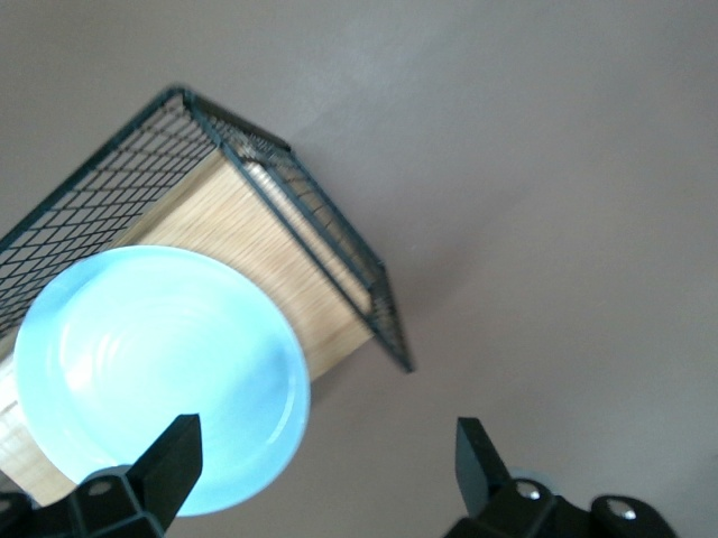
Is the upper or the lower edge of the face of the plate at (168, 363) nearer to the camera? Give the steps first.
Normal (right, down, forward): [0.01, 0.19, -0.98]
Result: the upper edge
